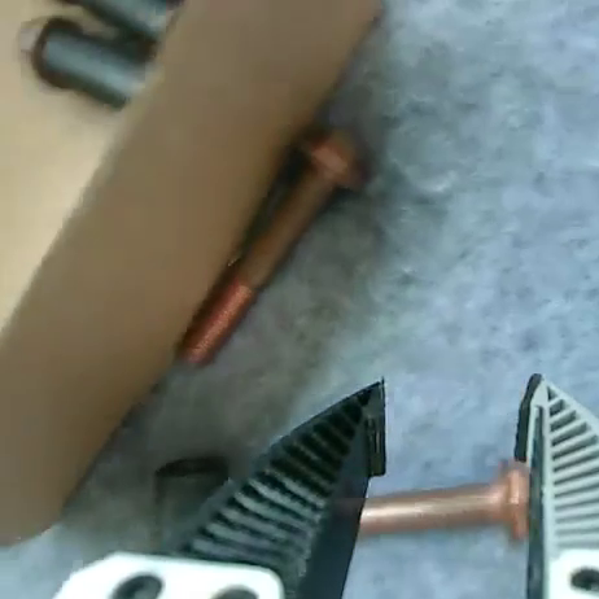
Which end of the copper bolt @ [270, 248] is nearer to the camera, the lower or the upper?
The upper end
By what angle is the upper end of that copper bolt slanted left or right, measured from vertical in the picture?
37 degrees right
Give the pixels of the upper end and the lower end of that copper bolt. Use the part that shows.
[351, 140] and [187, 360]
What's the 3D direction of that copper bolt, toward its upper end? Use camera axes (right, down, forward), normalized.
(0.57, -0.75, -0.33)
